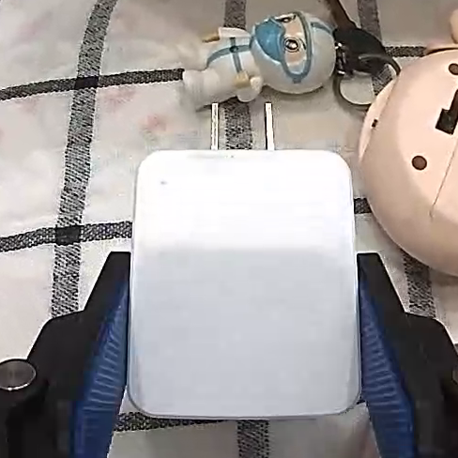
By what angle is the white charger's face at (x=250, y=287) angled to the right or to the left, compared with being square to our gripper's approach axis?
1 degree right.
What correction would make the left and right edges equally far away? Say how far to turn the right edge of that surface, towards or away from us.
Turn it 3 degrees towards us.
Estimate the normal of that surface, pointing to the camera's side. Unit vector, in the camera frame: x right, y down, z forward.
(0.01, -0.21, -0.98)
